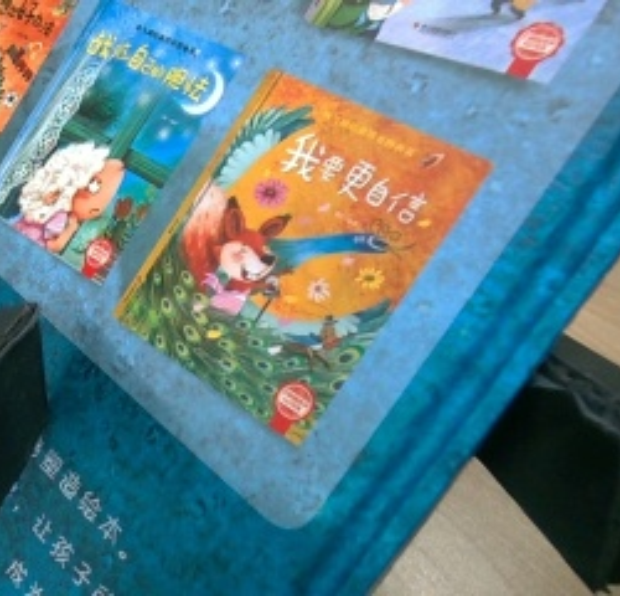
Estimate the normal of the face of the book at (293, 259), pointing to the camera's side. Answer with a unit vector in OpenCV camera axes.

[-0.24, -0.15, -0.96]

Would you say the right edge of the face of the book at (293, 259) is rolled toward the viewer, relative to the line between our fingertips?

yes

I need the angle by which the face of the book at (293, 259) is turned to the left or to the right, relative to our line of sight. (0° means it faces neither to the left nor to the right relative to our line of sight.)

16 degrees left

